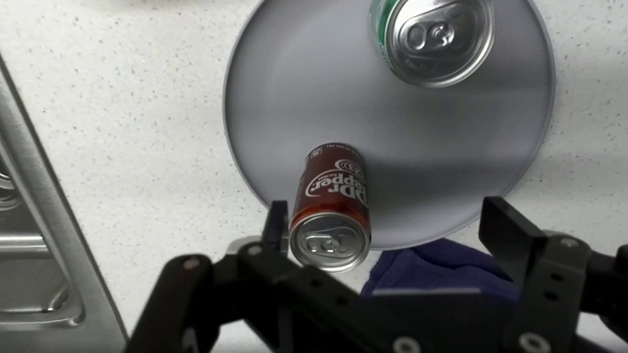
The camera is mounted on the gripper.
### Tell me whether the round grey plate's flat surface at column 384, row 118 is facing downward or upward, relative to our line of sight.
Downward.

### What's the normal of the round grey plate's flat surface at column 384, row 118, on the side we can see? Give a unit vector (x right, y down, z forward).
(-0.05, 0.48, -0.87)

